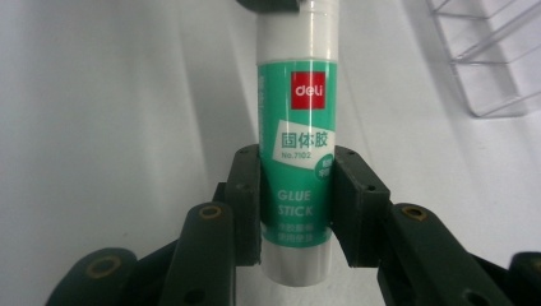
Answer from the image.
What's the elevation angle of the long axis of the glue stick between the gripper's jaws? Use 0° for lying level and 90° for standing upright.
25°.
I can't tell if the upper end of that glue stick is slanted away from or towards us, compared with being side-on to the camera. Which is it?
Towards.
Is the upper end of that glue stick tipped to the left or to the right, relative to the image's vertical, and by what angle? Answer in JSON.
{"direction": "right", "degrees": 1}
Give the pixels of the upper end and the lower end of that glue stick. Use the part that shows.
298,0 and 295,286
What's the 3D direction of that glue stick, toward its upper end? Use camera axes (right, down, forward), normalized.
(-0.01, -0.99, -0.17)
